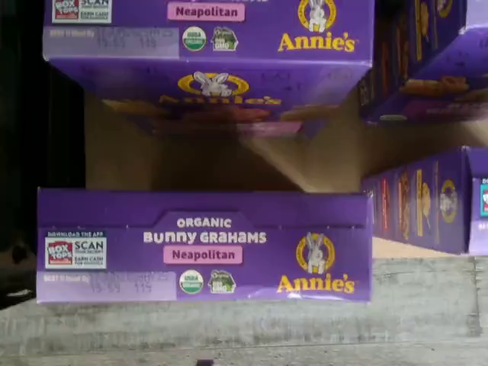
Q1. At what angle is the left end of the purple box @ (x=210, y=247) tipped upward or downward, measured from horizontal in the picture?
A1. Up by 1°

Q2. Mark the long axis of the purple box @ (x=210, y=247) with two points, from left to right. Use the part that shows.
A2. (x=35, y=244) and (x=373, y=252)

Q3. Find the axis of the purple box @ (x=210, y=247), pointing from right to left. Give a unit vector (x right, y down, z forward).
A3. (-1.00, -0.02, 0.03)

